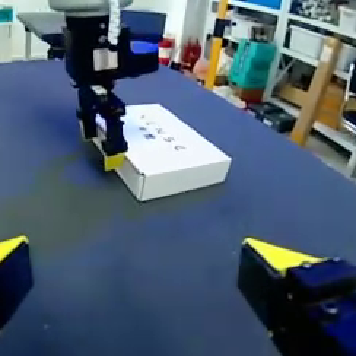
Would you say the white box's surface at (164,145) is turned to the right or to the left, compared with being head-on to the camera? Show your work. Normal (right, down, forward): x=0.20, y=-0.80, z=-0.57
Result: to the right
